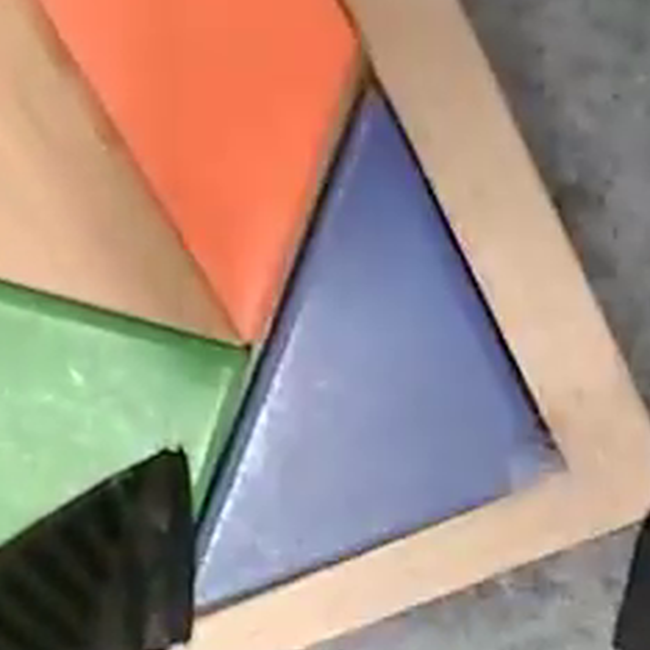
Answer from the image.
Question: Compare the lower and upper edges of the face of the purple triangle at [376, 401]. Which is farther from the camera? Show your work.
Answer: Normal (right, down, forward): (-0.07, 0.47, -0.88)
Result: Lower

